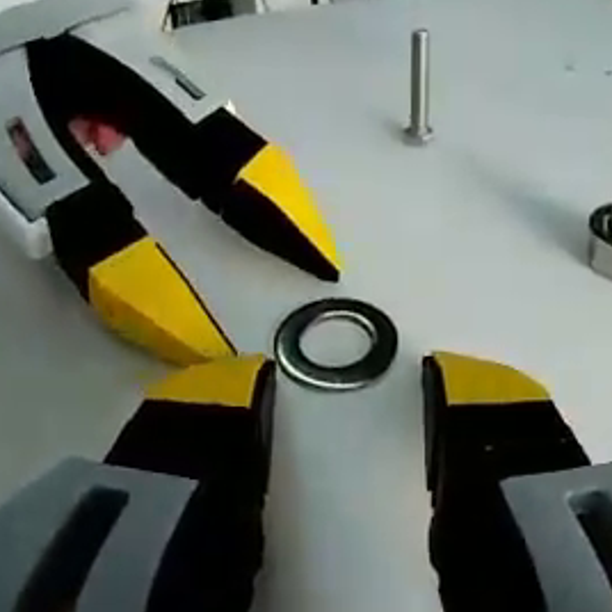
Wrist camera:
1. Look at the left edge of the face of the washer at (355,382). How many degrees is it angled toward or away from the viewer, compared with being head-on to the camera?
Away by 3°.
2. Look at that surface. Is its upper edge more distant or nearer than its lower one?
More distant.
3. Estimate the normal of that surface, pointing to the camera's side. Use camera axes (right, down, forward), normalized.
(-0.10, -0.70, -0.71)
